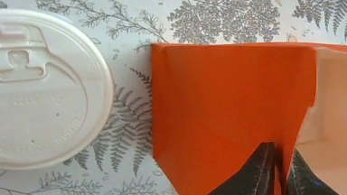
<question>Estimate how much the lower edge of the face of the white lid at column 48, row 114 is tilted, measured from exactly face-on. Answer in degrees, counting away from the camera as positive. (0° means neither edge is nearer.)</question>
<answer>6</answer>
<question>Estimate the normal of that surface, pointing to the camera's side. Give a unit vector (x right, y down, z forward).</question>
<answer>(0.21, 0.06, -0.98)</answer>
